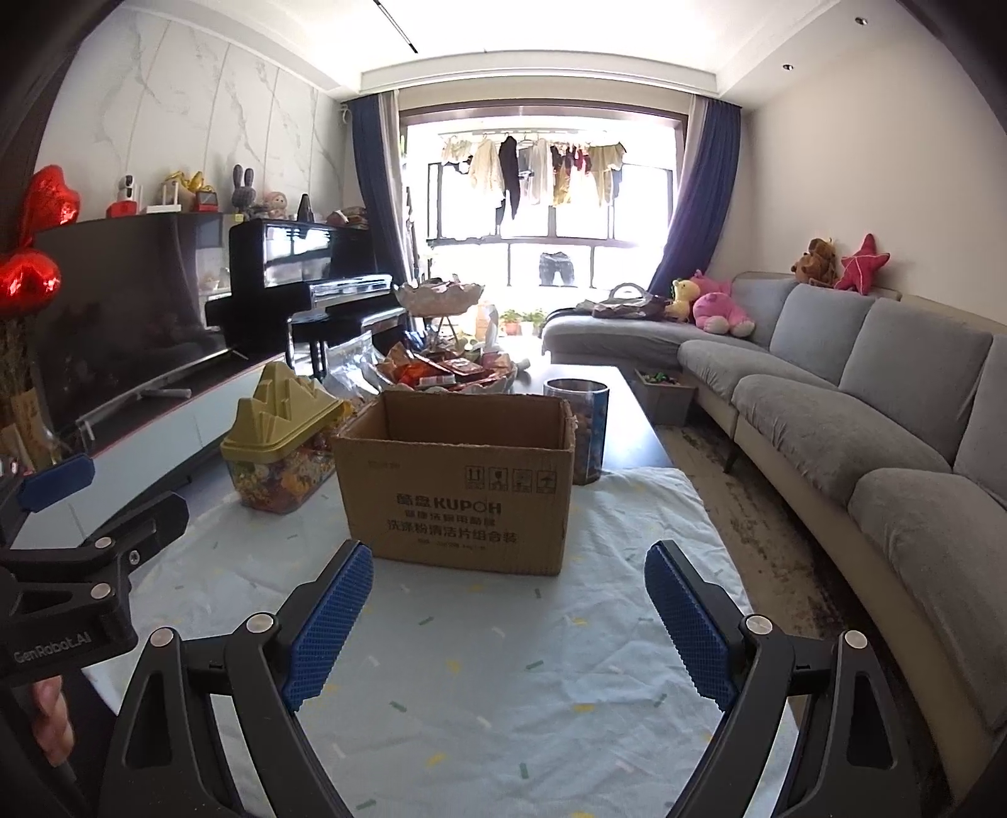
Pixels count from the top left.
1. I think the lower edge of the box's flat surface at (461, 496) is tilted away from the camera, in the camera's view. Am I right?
Yes
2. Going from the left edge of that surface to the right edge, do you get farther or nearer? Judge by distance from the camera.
Nearer
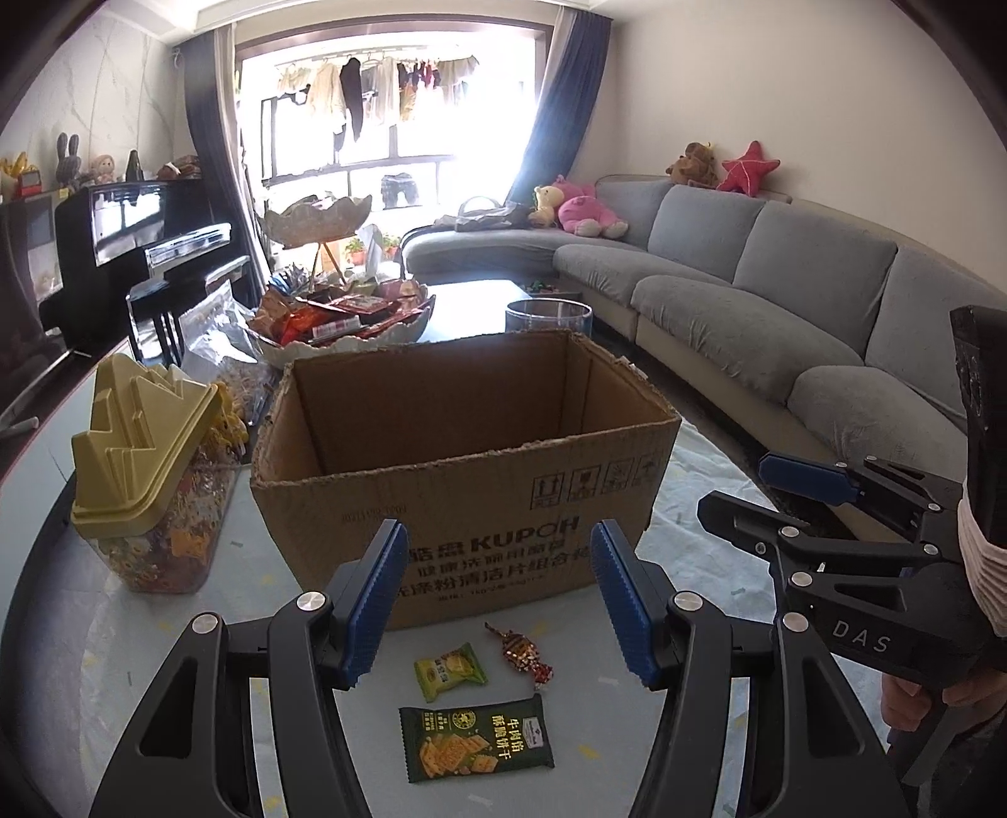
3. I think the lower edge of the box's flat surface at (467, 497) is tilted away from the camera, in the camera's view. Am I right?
Yes
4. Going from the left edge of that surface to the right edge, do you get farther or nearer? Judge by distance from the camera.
Farther
